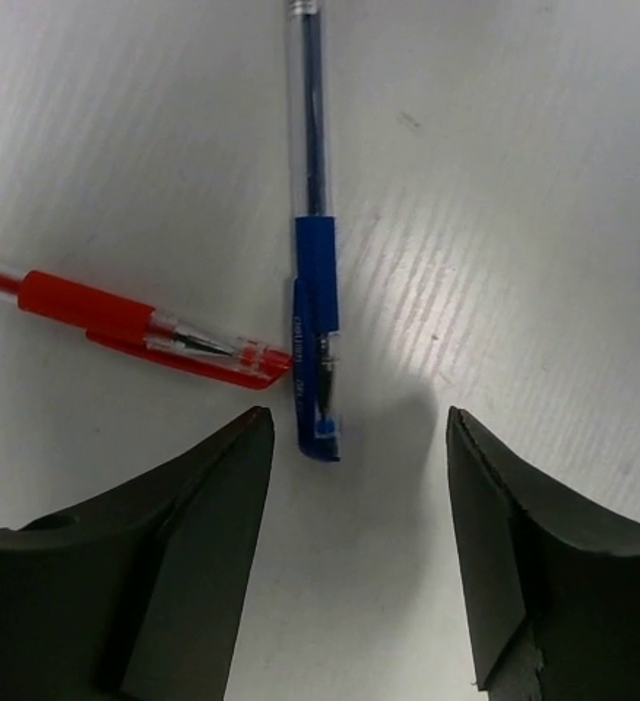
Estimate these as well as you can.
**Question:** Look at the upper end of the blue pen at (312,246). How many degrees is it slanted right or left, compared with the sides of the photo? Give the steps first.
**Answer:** Ends: upper (304,0); lower (320,461)
Result: Left by 2 degrees

